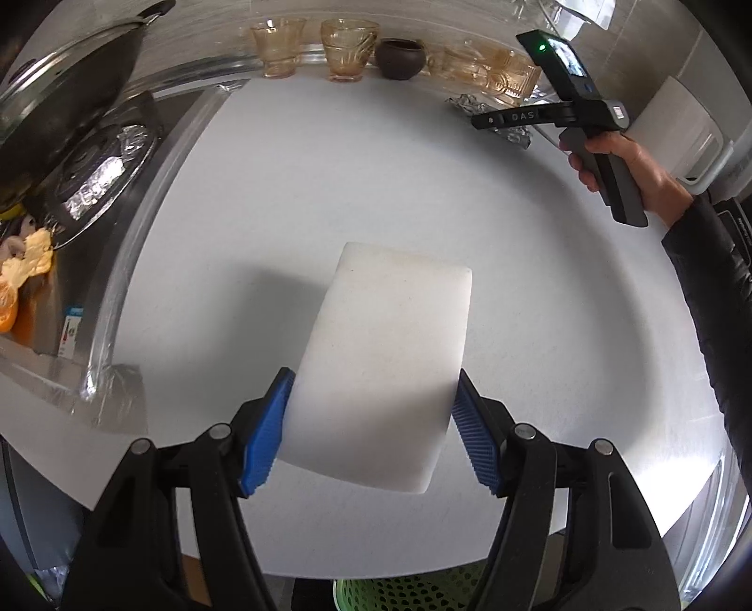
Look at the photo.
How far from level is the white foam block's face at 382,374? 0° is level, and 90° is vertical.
6°

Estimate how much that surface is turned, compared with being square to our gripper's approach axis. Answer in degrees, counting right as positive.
2

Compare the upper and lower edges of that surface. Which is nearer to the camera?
Lower

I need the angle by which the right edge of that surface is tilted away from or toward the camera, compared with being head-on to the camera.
5° away

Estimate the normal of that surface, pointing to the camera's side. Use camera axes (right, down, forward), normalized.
x=0.06, y=-0.45, z=-0.89

